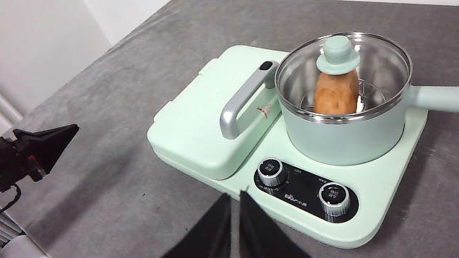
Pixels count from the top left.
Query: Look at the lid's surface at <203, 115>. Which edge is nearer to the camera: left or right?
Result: The right edge
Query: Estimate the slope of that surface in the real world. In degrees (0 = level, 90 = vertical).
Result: 1 deg
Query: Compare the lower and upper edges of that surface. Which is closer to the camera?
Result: The lower edge
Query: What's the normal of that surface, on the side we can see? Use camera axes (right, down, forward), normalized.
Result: (-0.29, -0.65, -0.70)
